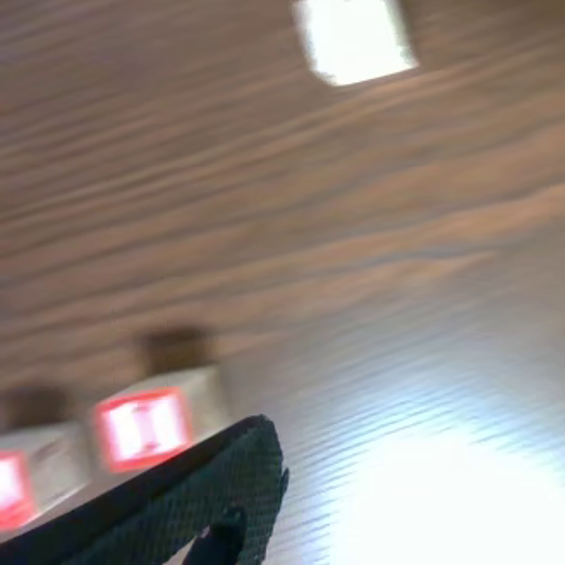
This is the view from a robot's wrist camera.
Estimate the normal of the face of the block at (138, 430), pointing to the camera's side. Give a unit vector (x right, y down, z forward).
x=-0.35, y=0.12, z=-0.93

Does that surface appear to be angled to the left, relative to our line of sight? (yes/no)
yes

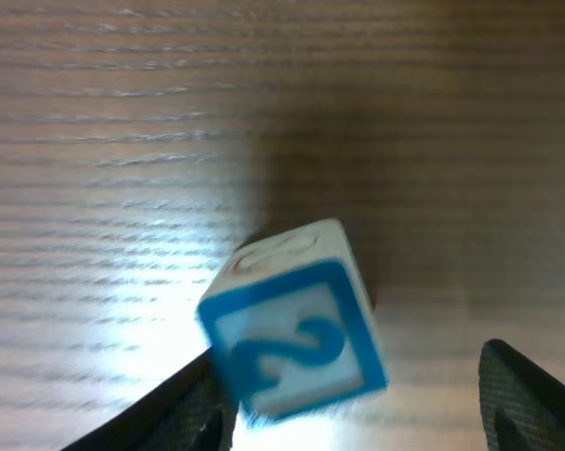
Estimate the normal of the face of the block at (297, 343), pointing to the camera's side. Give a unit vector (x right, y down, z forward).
x=-0.11, y=0.20, z=-0.97

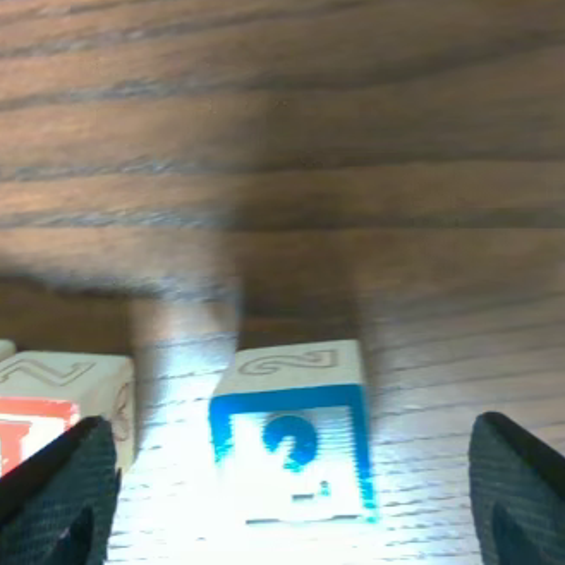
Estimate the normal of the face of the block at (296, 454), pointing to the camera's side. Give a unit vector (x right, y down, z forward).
x=-0.09, y=0.13, z=-0.99

